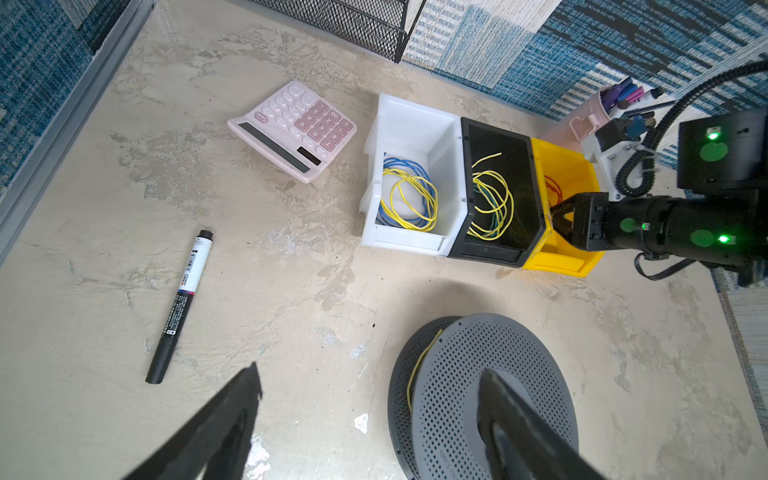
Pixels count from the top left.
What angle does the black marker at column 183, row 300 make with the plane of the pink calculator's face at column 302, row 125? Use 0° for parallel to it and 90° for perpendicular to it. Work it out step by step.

Ends: upper column 208, row 231; lower column 152, row 383
Axis, lower to upper (right, down, forward): (0.12, -0.93, 0.34)
Other normal: (0.39, -0.40, -0.83)
Result: 8 degrees

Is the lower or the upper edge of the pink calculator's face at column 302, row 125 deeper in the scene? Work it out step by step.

Normal (right, down, forward): (0.39, -0.40, -0.83)
Result: upper

